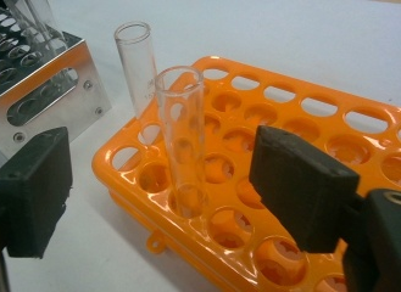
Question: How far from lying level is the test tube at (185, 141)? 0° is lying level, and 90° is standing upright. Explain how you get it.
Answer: Ends: upper (177, 66); lower (192, 217)
Axis, lower to upper (right, down, forward): [-0.03, -0.72, -0.70]
Up: [-0.05, -0.61, -0.79]
Result: 82 deg

